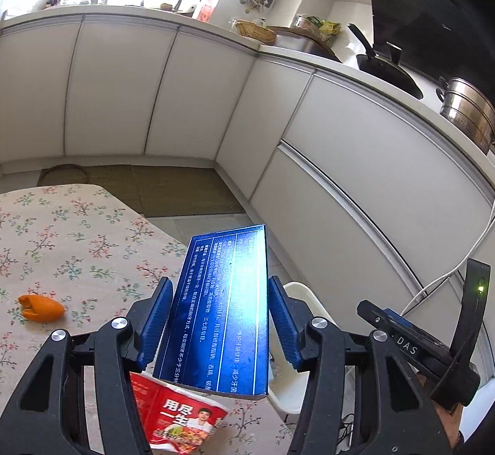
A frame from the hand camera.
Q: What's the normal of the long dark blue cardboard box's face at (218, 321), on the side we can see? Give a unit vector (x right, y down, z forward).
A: [-0.24, -0.79, -0.56]
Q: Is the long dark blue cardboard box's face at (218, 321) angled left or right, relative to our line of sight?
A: Left.
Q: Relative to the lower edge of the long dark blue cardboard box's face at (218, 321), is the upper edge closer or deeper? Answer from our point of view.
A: Deeper.
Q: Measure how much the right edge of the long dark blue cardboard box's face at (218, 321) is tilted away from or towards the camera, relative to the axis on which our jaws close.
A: Towards by 19 deg.
